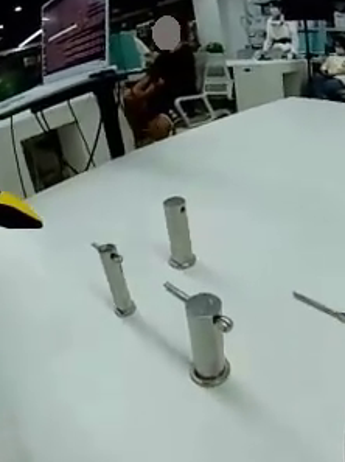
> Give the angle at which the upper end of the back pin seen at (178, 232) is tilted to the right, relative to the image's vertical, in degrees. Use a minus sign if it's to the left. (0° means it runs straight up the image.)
-8
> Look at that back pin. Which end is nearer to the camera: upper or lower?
upper
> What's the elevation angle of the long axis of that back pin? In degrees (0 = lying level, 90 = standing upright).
89°
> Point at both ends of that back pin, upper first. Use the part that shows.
(173, 196) and (183, 268)
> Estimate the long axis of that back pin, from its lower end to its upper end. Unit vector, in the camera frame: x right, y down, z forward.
(-0.13, -0.85, -0.50)
